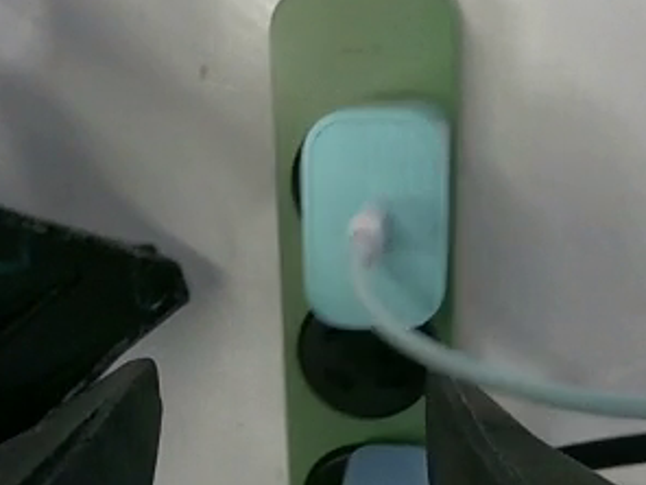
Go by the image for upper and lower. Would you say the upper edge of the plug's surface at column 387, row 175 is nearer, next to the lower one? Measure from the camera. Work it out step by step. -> Normal (right, down, forward): x=-0.19, y=0.22, z=-0.96
Result: Yes
